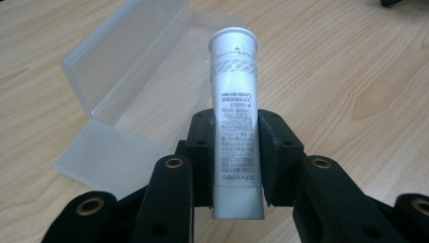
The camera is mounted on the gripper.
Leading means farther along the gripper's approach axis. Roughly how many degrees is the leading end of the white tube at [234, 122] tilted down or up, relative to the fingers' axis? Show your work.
Ends: upper [228, 28]; lower [240, 218]
Axis, lower to upper (right, down, forward): x=-0.02, y=-0.93, z=0.37
Fingers: x=0.00, y=-0.30, z=0.95
Result: 51 degrees up.
